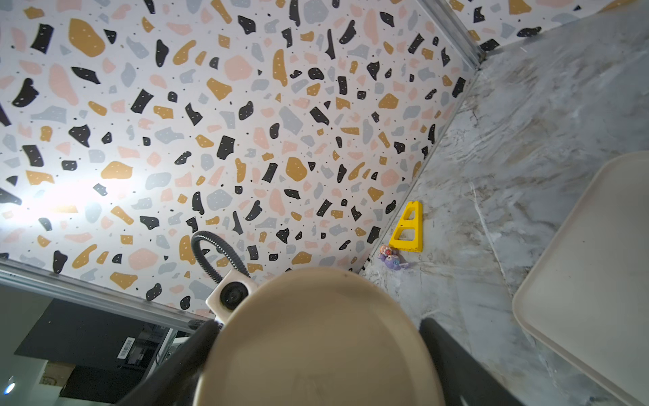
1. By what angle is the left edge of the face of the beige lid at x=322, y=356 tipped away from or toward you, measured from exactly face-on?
1 degree toward
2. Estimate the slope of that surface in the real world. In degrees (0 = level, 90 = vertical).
60 degrees
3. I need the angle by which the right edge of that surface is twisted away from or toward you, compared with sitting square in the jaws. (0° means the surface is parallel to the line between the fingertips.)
0 degrees
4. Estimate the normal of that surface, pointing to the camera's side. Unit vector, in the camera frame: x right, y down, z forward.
[0.02, -0.39, -0.92]
